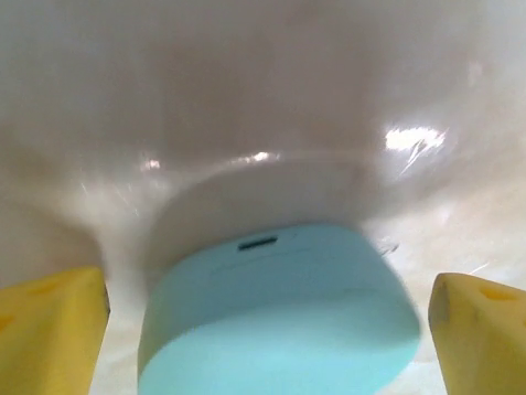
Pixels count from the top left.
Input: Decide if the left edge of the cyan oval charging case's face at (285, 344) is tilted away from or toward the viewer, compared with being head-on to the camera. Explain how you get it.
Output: Normal (right, down, forward): x=0.12, y=0.53, z=-0.84
Result: toward
